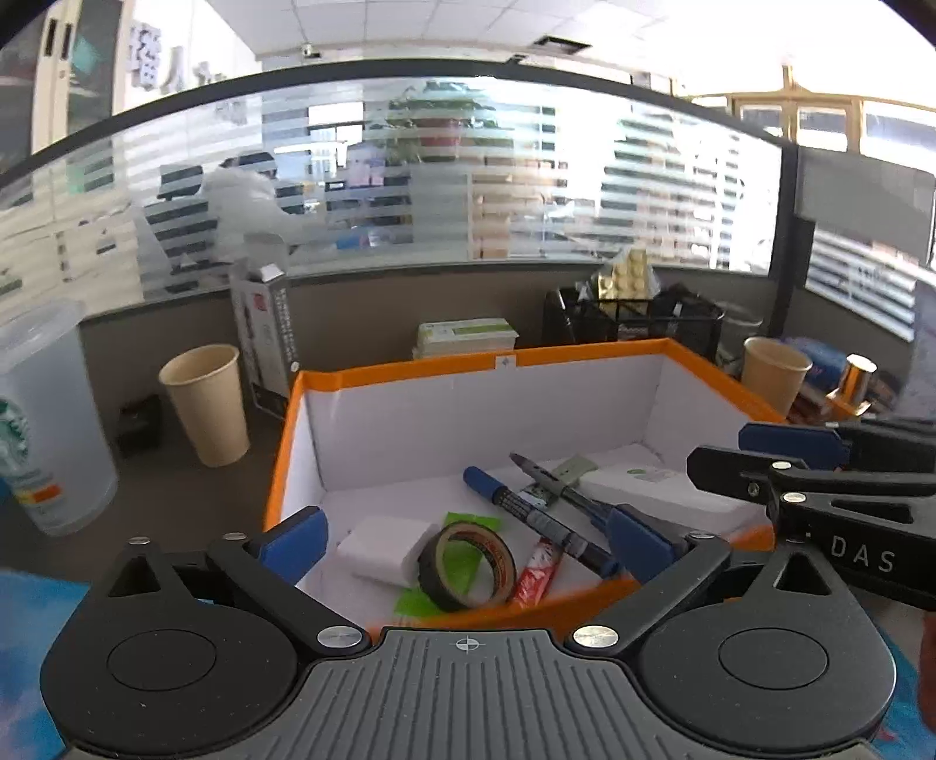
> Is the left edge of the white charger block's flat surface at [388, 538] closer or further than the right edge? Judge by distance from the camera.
Further
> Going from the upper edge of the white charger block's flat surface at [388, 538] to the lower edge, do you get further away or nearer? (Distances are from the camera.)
Nearer
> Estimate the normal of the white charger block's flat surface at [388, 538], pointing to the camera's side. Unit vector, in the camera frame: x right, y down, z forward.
[-0.26, -0.91, -0.32]
